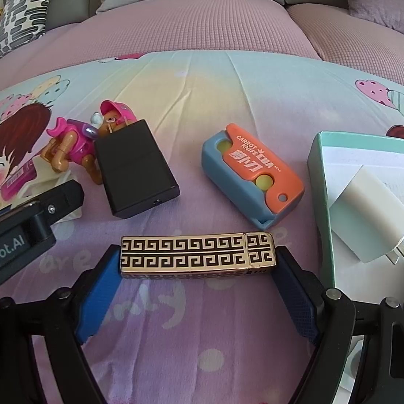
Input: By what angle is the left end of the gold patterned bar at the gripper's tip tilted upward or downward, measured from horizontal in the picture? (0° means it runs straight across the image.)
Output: down by 2 degrees
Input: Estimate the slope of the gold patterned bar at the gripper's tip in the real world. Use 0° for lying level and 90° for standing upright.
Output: 6 degrees
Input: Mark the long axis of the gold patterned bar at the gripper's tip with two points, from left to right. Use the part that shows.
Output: (120, 257) and (275, 251)
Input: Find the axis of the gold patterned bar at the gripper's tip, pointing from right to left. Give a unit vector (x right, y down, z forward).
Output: x=-1.00, y=0.04, z=-0.01
